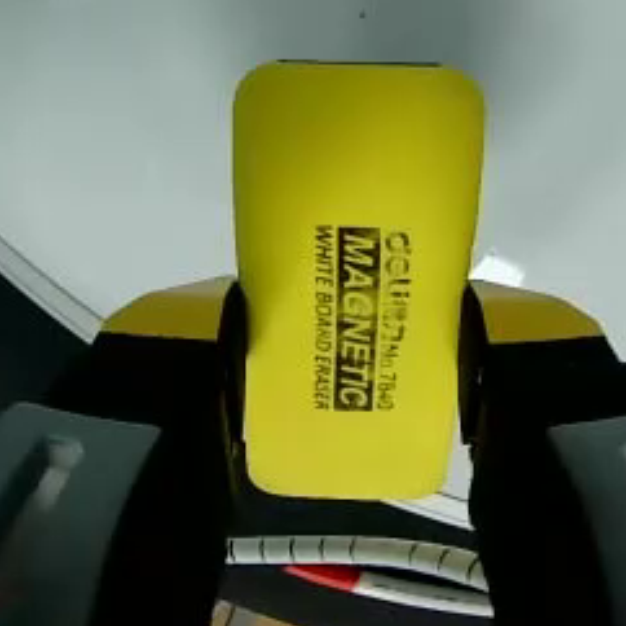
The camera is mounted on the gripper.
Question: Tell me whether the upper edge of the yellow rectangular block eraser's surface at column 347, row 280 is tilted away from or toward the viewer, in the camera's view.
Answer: Toward

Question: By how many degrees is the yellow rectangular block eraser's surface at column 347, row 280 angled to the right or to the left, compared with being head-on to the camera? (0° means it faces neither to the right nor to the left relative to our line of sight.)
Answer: Left by 1°

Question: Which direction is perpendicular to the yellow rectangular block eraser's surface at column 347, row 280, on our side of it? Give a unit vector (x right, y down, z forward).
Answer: x=-0.07, y=0.43, z=-0.90

